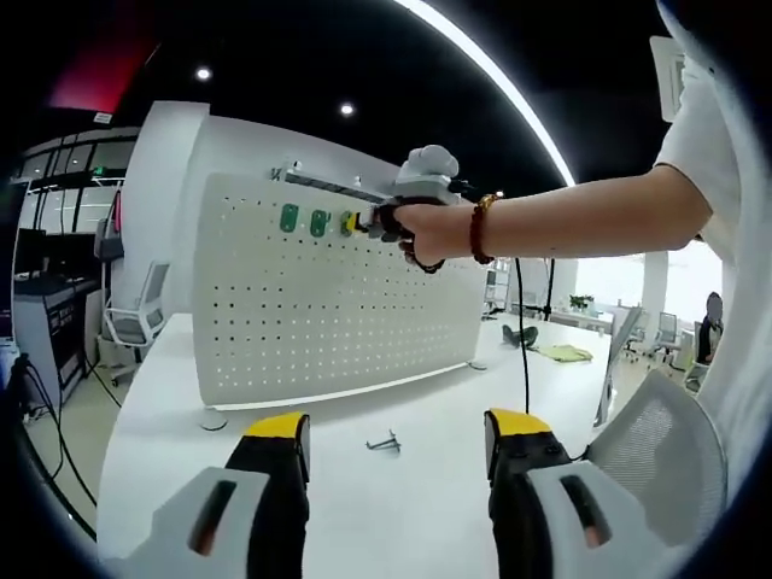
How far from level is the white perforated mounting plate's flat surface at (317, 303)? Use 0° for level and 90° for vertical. 90 degrees
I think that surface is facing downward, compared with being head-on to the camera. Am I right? yes
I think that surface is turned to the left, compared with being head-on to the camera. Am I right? no
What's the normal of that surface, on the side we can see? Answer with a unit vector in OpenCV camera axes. x=0.60, y=0.13, z=-0.79
